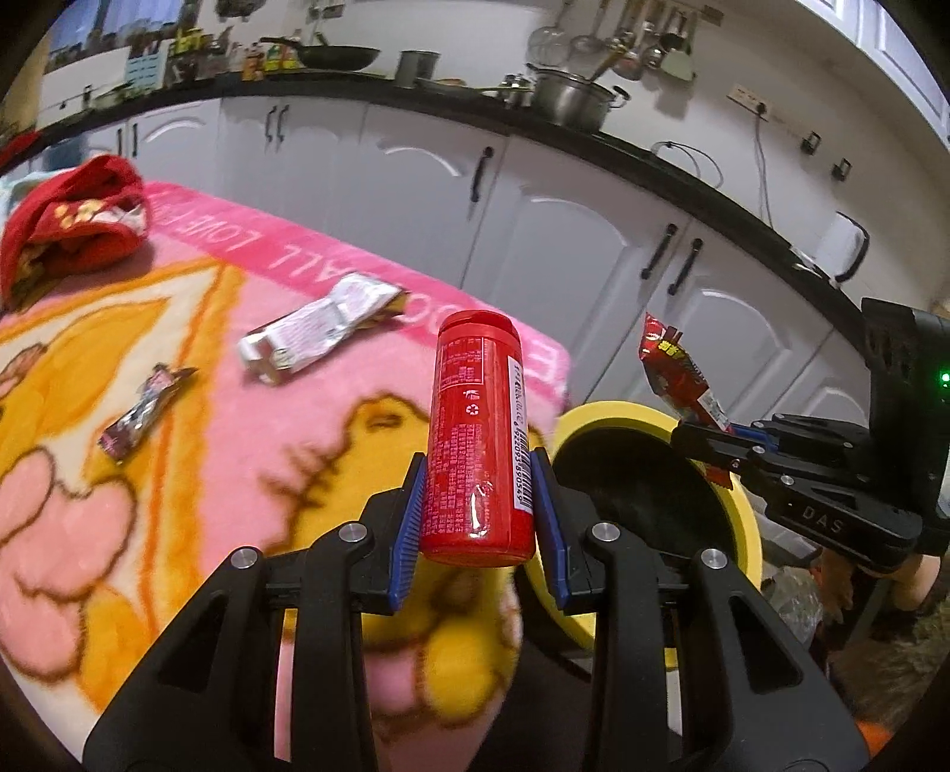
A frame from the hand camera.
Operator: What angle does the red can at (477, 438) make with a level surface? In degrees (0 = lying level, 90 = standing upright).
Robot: 10°
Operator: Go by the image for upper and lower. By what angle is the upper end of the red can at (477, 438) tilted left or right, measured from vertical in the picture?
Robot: 1° right
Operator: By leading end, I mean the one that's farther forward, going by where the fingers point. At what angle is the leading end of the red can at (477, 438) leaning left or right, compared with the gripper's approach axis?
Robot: 2° right
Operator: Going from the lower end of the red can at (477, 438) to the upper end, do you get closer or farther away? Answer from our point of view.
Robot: farther away
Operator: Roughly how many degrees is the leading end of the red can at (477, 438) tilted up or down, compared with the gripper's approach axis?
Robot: 37° up
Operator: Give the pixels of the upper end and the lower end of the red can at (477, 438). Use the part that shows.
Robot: (479, 310) and (474, 566)
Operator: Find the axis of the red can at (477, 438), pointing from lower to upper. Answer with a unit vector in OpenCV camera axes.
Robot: x=0.02, y=-0.80, z=0.60
